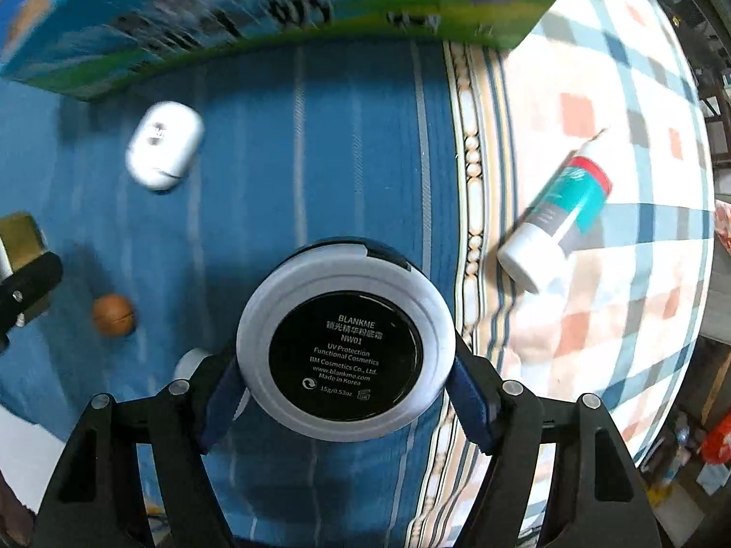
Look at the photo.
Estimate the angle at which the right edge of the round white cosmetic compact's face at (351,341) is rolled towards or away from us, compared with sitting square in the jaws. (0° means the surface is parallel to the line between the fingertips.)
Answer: Towards by 3°
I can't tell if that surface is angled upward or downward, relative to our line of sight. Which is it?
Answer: Down
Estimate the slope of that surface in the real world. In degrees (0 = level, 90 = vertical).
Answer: 2°
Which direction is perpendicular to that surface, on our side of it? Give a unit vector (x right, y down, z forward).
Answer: x=0.01, y=0.16, z=-0.99
